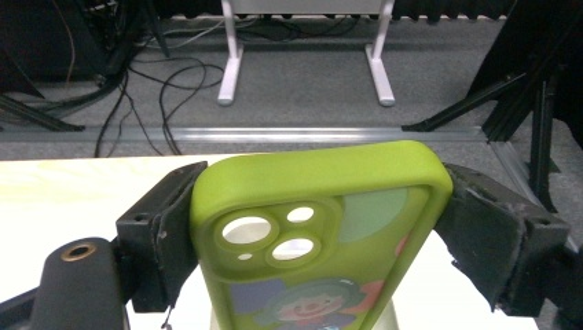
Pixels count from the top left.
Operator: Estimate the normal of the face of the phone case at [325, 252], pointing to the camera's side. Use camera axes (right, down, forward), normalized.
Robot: (0.18, 0.62, -0.76)
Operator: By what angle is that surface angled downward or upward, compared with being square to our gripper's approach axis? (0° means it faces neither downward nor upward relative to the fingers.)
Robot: 22 deg down
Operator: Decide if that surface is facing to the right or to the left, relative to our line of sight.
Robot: right
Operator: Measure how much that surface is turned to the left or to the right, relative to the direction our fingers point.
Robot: 11 deg right
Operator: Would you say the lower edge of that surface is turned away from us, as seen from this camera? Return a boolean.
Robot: true
